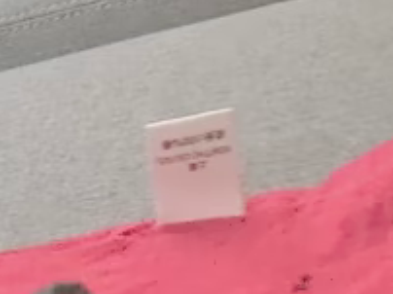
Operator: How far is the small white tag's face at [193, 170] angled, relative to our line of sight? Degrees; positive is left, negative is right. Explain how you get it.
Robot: Normal (right, down, forward): x=0.05, y=0.36, z=-0.93
Result: -3
